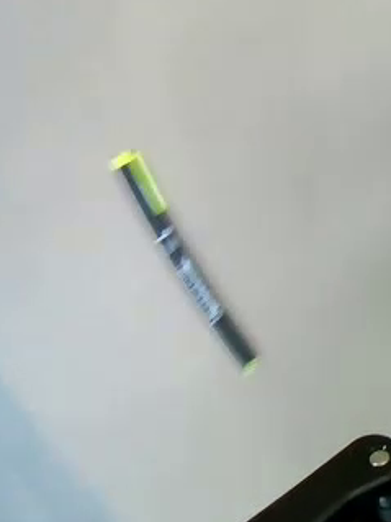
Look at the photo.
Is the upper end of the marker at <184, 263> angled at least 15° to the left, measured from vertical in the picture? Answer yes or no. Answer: yes
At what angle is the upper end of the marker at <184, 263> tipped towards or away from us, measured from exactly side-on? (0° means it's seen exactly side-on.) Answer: towards by 6°
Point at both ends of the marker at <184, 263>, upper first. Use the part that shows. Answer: <123, 152> and <253, 370>
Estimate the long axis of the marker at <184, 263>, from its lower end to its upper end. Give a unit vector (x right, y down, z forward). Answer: x=-0.52, y=-0.85, z=-0.11
